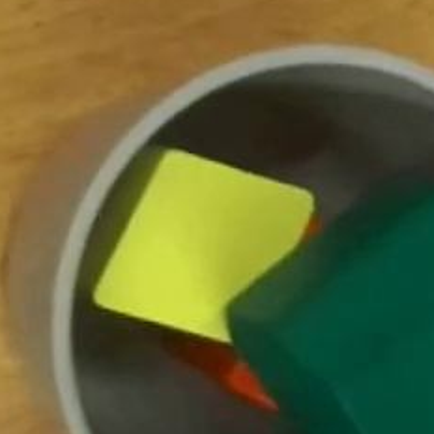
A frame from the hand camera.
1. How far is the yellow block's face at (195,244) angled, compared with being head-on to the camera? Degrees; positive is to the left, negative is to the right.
-23
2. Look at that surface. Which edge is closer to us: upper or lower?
Upper.
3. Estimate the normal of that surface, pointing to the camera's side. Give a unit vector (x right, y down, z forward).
(0.38, 0.33, -0.86)
